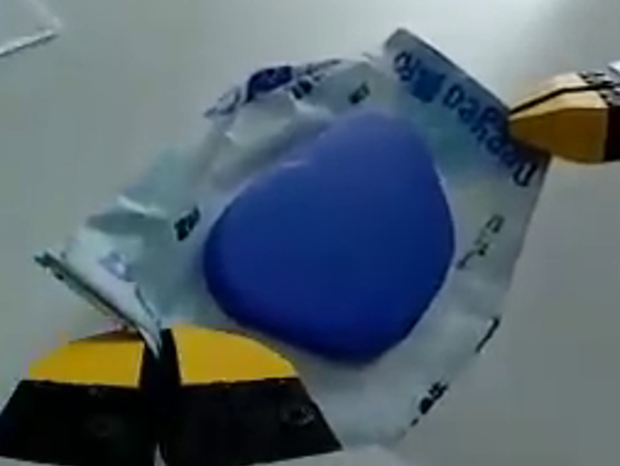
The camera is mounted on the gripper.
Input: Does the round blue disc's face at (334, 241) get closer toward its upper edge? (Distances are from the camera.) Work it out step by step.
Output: Normal (right, down, forward): x=0.55, y=-0.35, z=-0.76
Result: No.
